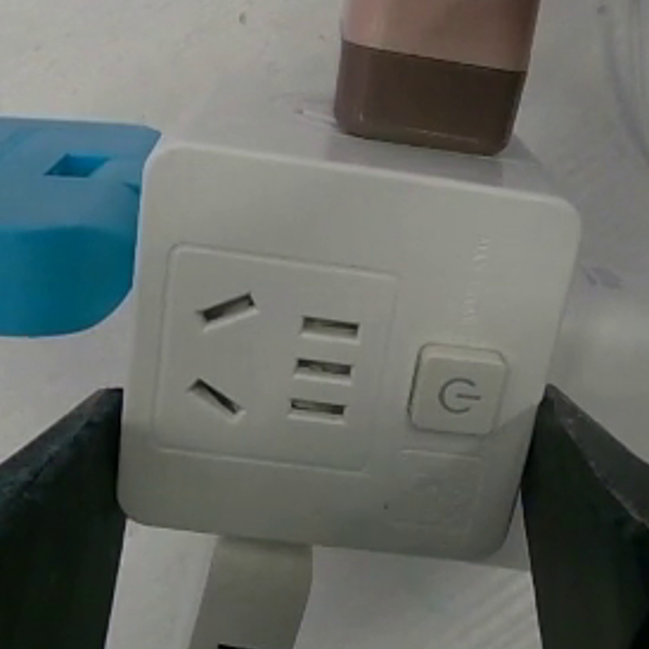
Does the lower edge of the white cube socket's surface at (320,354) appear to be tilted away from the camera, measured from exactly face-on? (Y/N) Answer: Y
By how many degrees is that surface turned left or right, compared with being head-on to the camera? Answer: 2 degrees left
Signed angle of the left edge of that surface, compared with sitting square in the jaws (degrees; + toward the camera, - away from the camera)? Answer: 1
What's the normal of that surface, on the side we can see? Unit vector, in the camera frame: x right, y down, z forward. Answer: x=-0.02, y=0.38, z=-0.93
